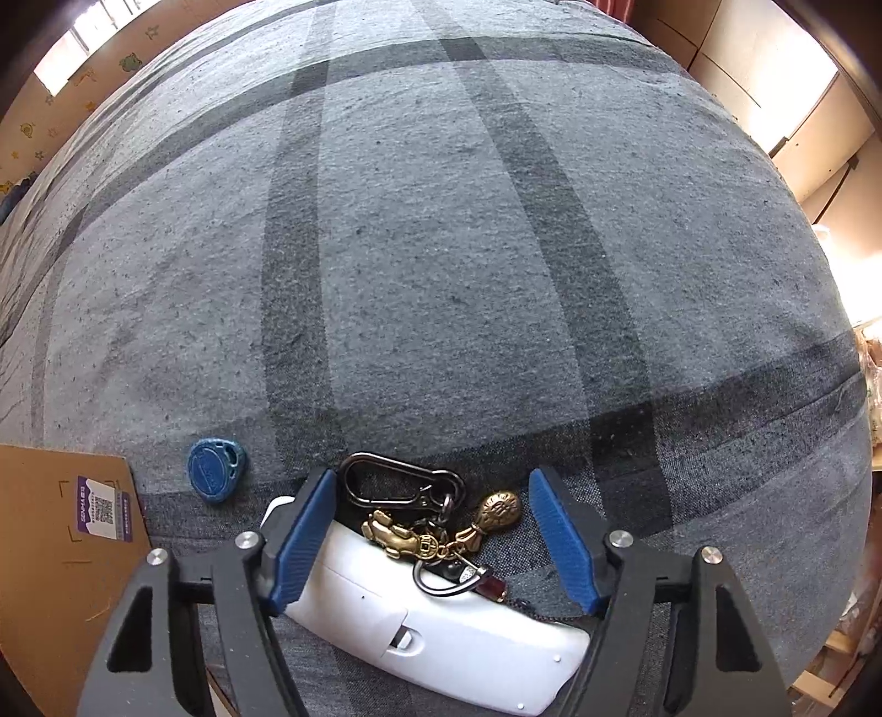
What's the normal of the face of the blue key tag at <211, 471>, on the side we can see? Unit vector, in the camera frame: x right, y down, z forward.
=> [0.00, -0.22, -0.98]
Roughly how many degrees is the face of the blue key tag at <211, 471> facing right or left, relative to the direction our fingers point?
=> left by 1 deg
